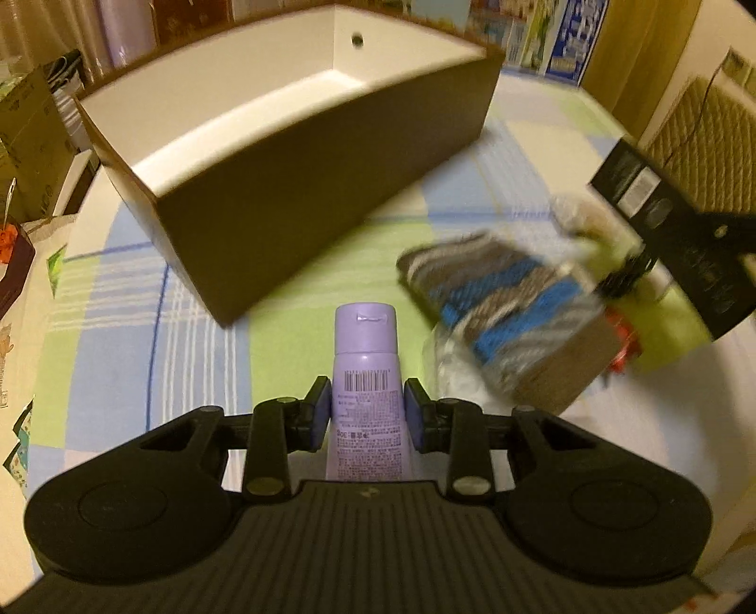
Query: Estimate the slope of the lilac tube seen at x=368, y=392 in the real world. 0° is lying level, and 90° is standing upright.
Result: 3°
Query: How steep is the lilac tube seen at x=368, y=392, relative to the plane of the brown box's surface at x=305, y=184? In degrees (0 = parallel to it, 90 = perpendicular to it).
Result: 44°
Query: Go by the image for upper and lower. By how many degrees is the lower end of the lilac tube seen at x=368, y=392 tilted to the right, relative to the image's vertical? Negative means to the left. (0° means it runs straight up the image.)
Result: 2
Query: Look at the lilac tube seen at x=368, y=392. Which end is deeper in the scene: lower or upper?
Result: The upper end
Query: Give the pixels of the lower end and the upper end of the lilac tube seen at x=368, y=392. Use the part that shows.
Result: x=371, y=481 and x=365, y=302
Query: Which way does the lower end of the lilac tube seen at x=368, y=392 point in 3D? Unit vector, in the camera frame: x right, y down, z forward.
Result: [0.05, 0.89, -0.45]
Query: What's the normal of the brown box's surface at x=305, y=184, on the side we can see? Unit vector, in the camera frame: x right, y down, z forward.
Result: [0.75, 0.61, -0.26]
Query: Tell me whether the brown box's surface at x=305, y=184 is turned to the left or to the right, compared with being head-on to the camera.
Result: To the right
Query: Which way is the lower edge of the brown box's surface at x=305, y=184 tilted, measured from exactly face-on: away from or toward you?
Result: Away from me
